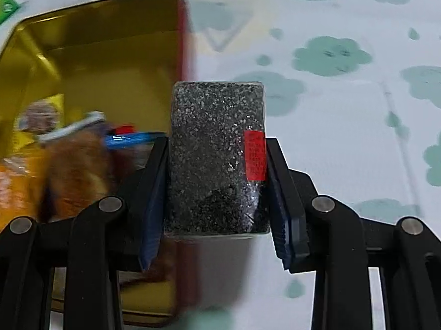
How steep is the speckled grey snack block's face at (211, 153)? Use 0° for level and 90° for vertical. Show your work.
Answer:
Normal (right, down, forward): [0.05, -0.19, -0.98]
Up: [-0.11, -0.34, -0.93]
Result: 13°
